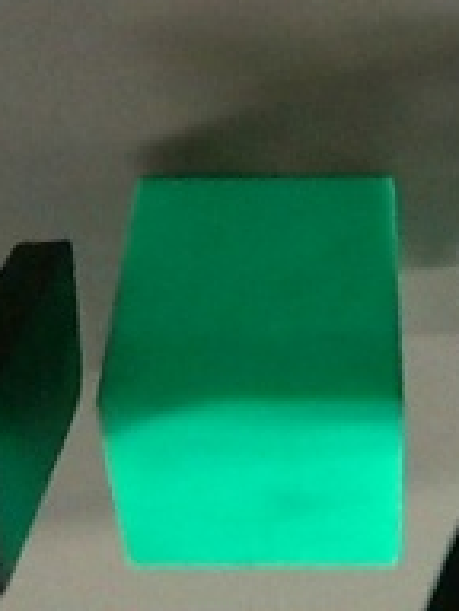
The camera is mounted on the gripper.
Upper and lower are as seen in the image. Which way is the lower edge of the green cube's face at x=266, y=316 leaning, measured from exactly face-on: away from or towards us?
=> Towards.
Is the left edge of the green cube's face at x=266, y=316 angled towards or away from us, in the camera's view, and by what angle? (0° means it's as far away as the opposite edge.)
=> Away by 4°.
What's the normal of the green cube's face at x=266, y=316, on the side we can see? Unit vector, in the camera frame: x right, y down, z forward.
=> (-0.08, -0.62, -0.78)
